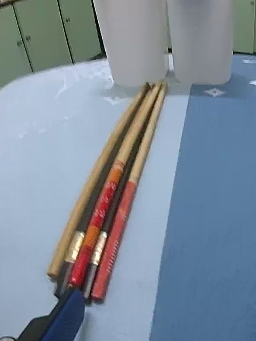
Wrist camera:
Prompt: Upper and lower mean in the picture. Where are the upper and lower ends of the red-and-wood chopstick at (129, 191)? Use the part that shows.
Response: (167, 83) and (98, 300)

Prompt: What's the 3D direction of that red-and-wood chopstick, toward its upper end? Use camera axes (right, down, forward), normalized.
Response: x=0.24, y=-0.67, z=0.71

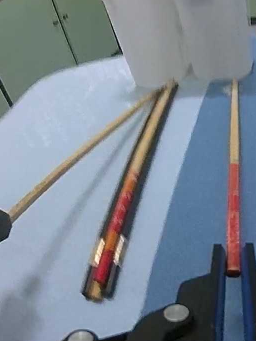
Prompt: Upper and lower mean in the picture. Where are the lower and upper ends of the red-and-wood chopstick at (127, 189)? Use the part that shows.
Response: (92, 300) and (171, 82)

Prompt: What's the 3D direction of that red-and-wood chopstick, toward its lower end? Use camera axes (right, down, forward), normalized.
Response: x=-0.28, y=0.71, z=-0.65

